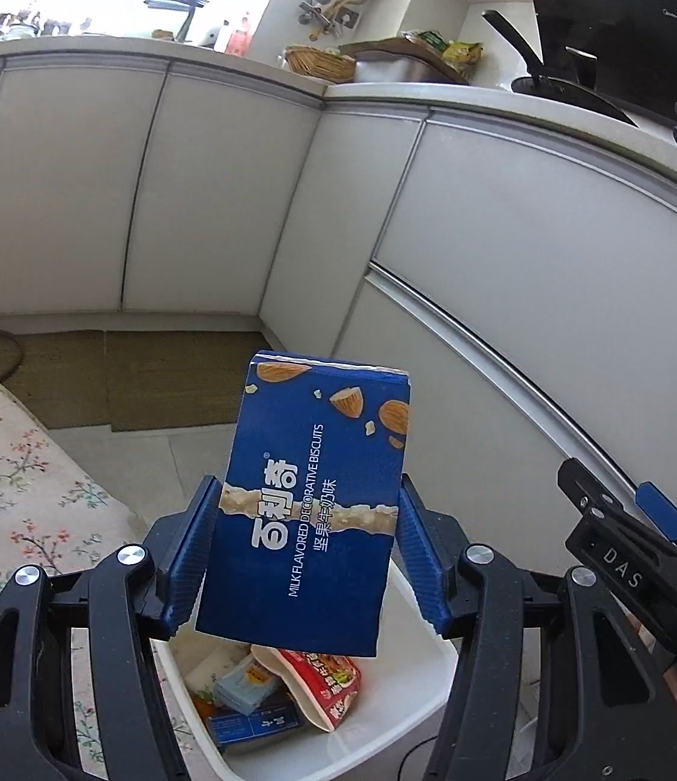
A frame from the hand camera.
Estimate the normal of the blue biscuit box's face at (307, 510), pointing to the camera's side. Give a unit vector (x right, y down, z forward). x=0.09, y=-0.37, z=-0.93
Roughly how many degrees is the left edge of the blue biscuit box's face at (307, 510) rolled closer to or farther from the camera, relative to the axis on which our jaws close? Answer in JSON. {"direction": "none", "degrees": 0}
